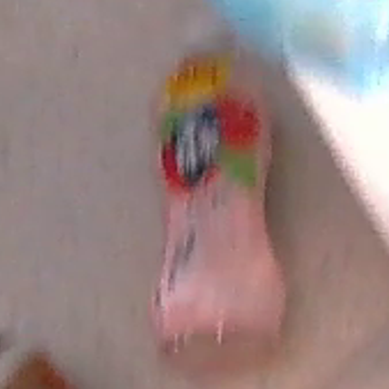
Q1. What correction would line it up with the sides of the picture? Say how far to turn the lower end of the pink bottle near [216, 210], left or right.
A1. turn it left by 2°

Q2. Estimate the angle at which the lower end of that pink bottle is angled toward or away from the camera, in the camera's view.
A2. toward by 33°

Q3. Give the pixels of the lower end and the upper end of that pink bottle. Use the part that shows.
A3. [221, 367] and [211, 51]

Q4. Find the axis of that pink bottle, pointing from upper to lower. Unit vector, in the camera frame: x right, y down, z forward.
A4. x=0.01, y=0.84, z=-0.54

